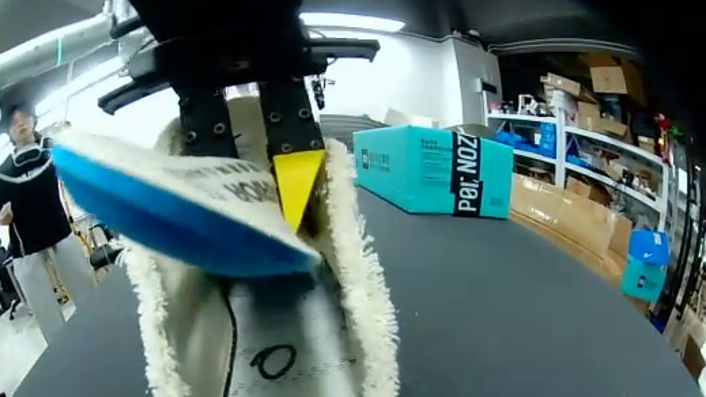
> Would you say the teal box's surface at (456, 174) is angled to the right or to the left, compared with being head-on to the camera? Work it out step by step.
Normal (right, down, forward): (0.24, 0.20, -0.95)
Result: to the right
